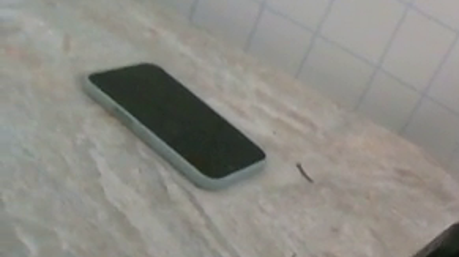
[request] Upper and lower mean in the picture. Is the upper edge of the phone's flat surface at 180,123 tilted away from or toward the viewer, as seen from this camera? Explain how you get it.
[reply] Normal (right, down, forward): (0.26, -0.75, -0.60)
Result: Away
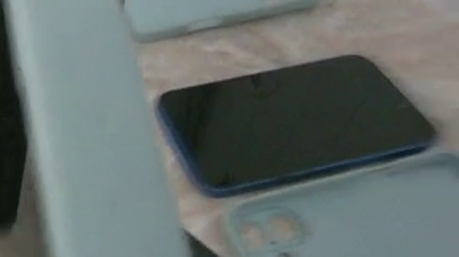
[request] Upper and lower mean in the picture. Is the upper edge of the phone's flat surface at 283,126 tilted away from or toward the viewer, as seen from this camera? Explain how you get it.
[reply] Normal (right, down, forward): (0.25, -0.61, -0.75)
Result: Away
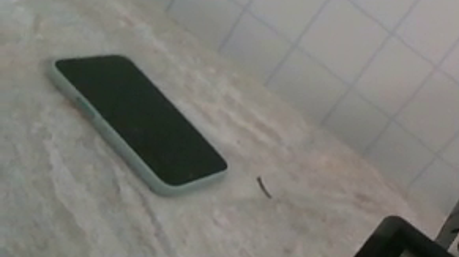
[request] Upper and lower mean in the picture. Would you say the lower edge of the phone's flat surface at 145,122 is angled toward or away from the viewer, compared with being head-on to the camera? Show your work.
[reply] Normal (right, down, forward): (0.41, -0.68, -0.60)
Result: Toward
